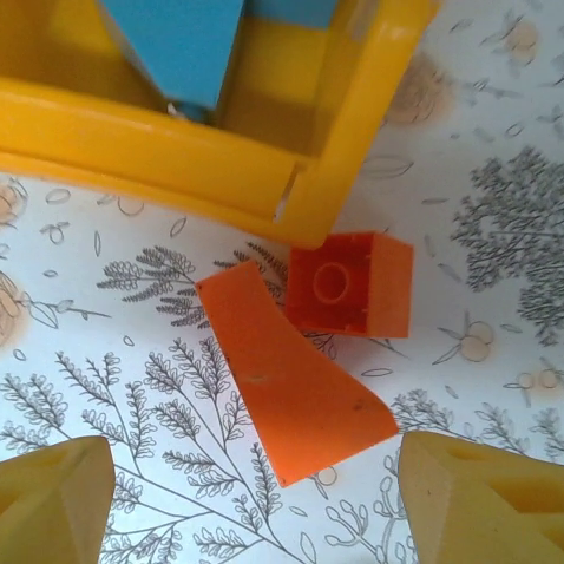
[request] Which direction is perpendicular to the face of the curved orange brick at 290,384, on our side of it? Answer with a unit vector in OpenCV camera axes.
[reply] [0.11, -0.06, -0.99]
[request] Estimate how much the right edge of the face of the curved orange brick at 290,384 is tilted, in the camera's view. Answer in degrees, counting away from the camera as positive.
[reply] 7
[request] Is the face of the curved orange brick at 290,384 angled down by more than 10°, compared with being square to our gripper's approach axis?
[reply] no
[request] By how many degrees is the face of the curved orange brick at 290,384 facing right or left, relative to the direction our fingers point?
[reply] right by 3°
